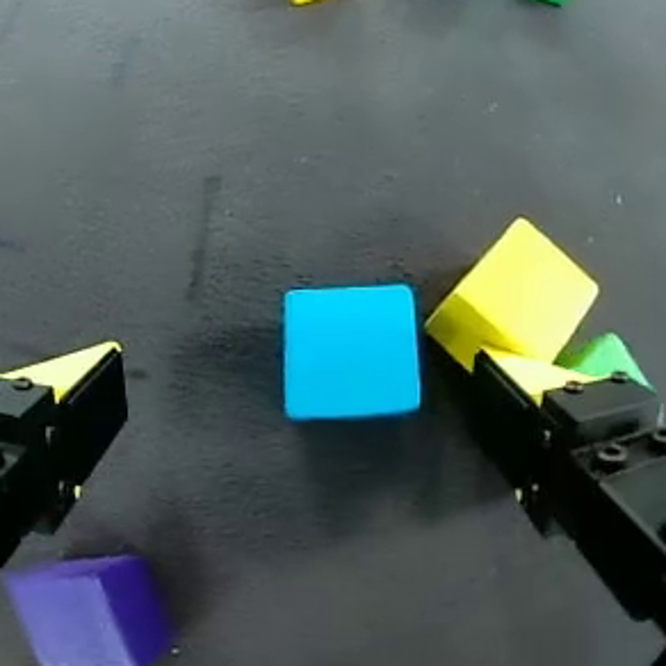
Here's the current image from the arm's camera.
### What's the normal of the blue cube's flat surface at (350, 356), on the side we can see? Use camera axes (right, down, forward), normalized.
x=0.04, y=-0.17, z=-0.98

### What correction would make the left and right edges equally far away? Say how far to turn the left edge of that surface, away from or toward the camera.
turn it away from the camera by 4 deg

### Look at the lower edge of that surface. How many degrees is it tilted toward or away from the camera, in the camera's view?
toward the camera by 7 deg

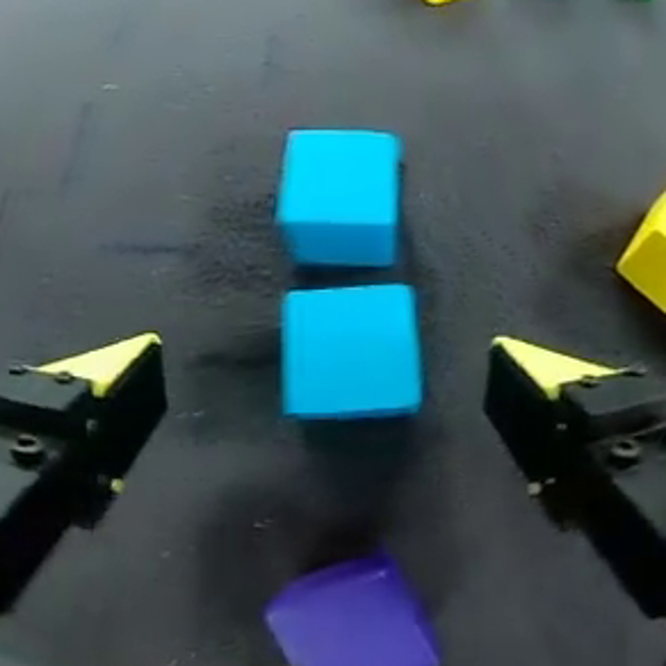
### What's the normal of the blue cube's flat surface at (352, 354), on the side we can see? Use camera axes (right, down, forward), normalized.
x=-0.07, y=-0.25, z=-0.97

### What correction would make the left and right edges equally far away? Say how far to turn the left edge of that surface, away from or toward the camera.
turn it toward the camera by 2 deg

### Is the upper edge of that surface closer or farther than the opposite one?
farther

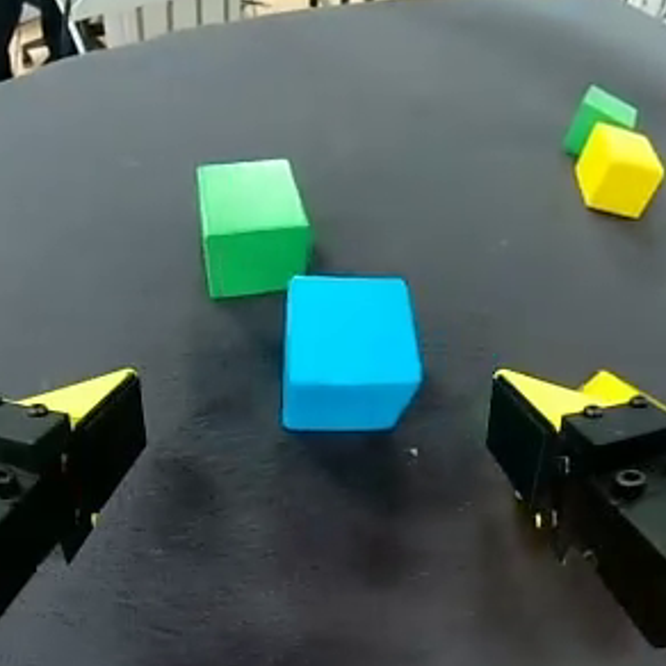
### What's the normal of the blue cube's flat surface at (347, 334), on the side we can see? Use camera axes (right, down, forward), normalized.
x=0.09, y=-0.48, z=-0.87

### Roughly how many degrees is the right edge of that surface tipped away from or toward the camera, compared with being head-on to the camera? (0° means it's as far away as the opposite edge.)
away from the camera by 7 deg

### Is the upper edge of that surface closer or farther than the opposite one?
farther

